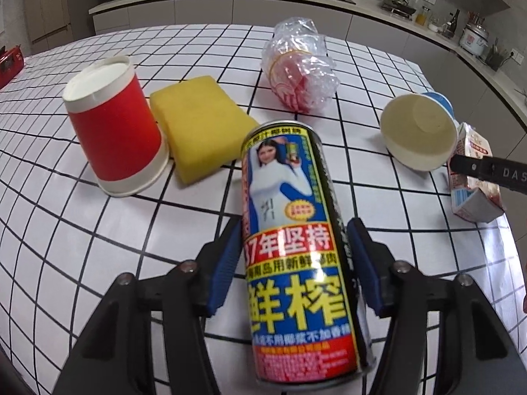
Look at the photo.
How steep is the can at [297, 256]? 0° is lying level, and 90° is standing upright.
1 degree

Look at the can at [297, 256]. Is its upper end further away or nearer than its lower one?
further away

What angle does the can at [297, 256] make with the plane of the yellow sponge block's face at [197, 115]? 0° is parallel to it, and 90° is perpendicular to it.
1 degree

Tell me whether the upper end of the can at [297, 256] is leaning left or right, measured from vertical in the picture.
left

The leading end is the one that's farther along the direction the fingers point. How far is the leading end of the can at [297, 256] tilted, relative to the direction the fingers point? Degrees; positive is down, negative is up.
-38

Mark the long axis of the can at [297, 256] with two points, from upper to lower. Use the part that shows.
[276, 121] and [320, 388]

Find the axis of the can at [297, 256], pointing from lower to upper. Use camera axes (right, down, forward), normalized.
x=-0.08, y=-0.87, z=0.49

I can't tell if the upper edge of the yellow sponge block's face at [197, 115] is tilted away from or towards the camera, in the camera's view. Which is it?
away from the camera

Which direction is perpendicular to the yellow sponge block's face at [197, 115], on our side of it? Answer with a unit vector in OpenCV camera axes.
x=0.09, y=-0.51, z=-0.86

